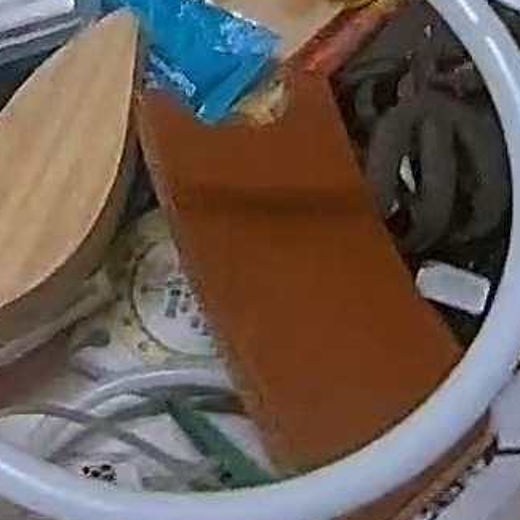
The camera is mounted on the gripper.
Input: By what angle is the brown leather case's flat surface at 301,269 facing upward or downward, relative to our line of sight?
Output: 14 deg up
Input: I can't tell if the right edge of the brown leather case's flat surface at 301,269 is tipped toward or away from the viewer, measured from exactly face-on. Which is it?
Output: Away
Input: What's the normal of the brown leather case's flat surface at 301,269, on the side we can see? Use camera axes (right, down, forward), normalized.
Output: (0.35, -0.22, -0.91)
